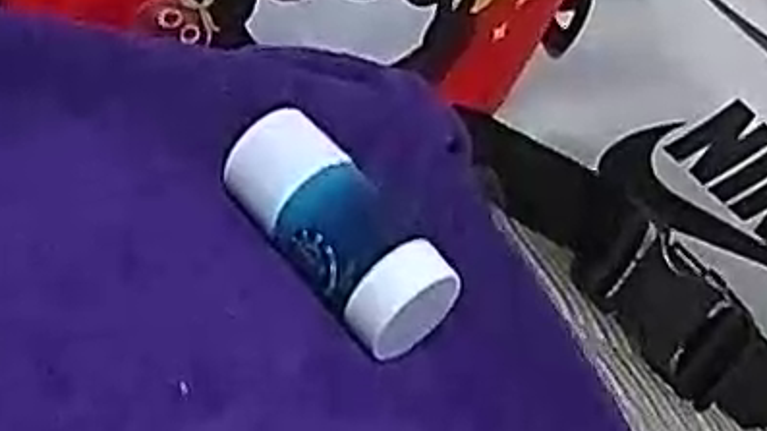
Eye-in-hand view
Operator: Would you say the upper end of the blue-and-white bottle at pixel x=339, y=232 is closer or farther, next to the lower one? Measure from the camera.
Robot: farther
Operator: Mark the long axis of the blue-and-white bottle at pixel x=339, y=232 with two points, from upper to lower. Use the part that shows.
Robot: x=247, y=129 and x=427, y=339
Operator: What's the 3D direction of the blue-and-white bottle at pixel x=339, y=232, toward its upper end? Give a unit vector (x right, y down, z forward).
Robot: [-0.62, -0.68, 0.38]
